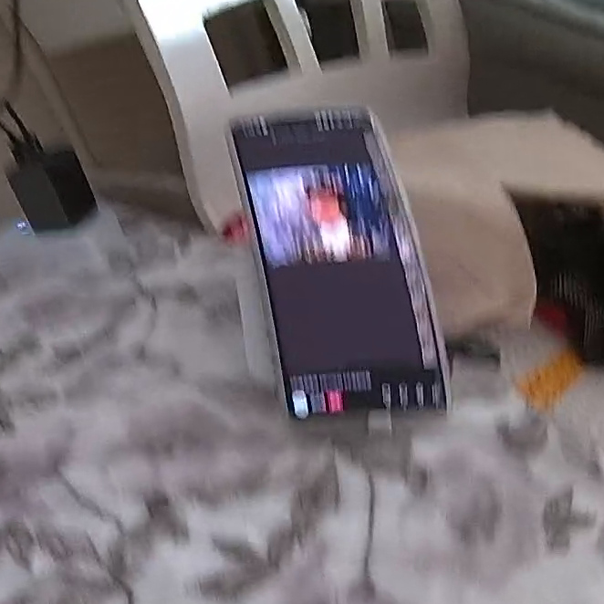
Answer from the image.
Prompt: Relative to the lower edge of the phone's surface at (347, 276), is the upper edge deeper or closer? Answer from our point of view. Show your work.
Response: Normal (right, down, forward): [0.01, -0.32, -0.95]
Result: Deeper

